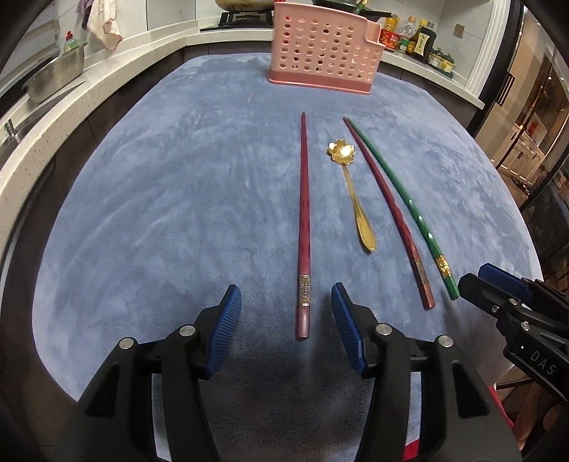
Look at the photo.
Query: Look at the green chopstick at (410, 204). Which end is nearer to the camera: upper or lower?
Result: The lower end
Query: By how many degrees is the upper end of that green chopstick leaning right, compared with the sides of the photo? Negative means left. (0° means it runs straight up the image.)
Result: -31
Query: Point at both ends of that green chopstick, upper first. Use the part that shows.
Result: (347, 118) and (456, 299)
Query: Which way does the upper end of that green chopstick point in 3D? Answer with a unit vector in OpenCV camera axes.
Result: [-0.24, -0.84, 0.49]
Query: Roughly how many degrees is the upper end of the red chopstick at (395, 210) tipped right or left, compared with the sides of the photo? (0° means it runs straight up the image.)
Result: 24° left
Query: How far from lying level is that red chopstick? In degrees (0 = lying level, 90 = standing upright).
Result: 1°
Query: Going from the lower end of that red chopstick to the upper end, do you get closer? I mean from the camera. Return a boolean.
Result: False
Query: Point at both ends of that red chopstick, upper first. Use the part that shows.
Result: (344, 117) and (430, 309)
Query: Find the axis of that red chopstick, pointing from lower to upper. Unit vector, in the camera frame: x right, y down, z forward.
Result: [-0.11, -0.85, 0.52]
